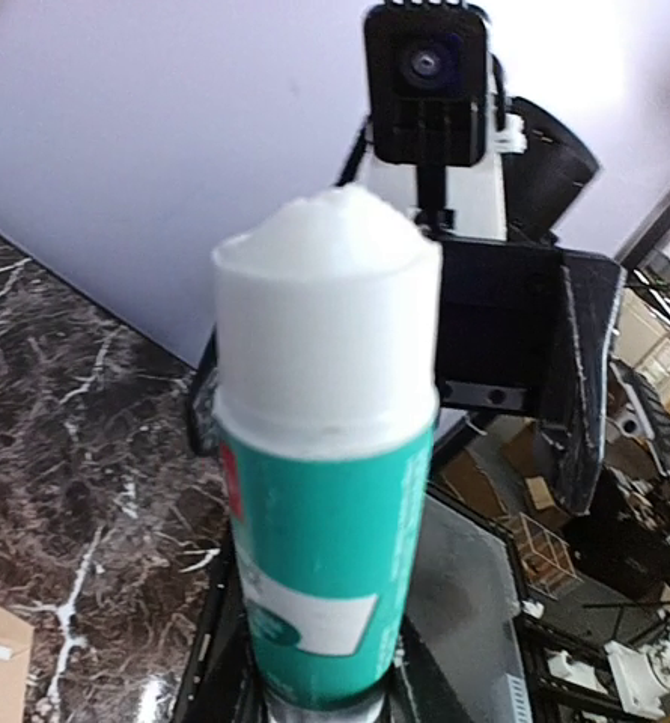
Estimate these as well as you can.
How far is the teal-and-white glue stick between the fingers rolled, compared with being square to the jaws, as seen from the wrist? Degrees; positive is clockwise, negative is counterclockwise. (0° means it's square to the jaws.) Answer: -1
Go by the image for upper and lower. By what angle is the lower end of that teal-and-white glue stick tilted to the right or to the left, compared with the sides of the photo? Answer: Right by 1 deg.
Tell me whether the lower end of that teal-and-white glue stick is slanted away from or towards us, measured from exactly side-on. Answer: Away.
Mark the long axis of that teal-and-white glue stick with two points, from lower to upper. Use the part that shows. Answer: column 331, row 717 and column 318, row 186
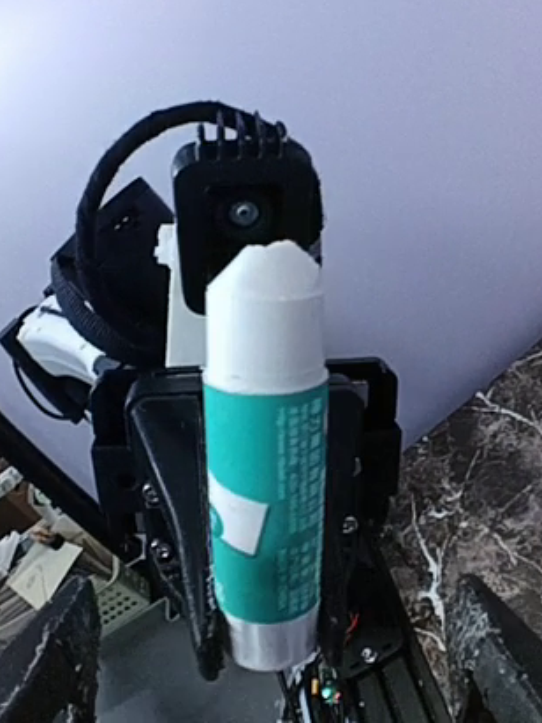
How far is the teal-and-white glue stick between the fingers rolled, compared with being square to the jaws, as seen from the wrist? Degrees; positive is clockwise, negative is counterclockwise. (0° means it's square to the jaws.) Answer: -1
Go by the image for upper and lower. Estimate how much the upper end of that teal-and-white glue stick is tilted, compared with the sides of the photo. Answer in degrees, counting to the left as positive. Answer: 2
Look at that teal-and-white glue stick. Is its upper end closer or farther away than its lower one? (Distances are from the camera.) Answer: Closer.
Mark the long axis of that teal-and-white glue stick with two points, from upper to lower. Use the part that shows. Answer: column 261, row 242 and column 274, row 670
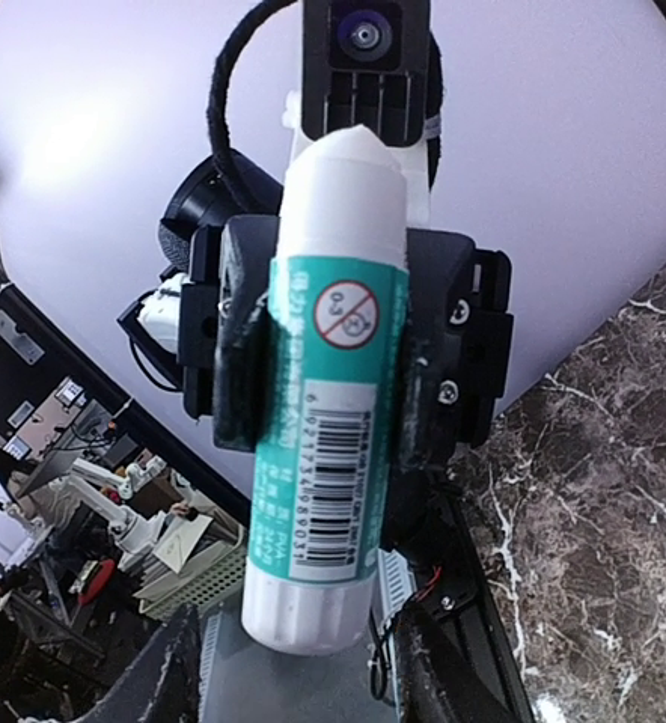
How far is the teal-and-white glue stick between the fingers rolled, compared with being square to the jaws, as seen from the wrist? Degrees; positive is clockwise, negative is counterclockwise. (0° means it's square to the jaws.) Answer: 7
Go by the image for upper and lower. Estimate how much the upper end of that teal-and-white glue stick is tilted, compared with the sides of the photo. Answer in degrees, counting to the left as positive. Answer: -6
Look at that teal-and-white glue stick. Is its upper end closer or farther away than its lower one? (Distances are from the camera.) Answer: Closer.
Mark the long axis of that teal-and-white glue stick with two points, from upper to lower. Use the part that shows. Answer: column 356, row 126 and column 297, row 654
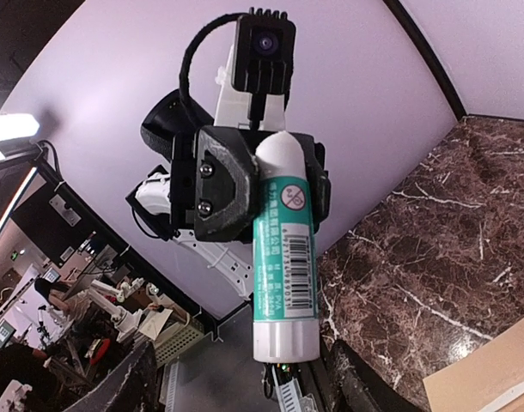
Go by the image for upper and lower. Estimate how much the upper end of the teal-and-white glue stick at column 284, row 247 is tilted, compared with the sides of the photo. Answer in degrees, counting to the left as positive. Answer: 0
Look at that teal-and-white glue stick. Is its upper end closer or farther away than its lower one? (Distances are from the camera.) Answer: Farther away.
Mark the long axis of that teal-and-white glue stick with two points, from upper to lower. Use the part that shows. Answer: column 282, row 131 and column 282, row 362
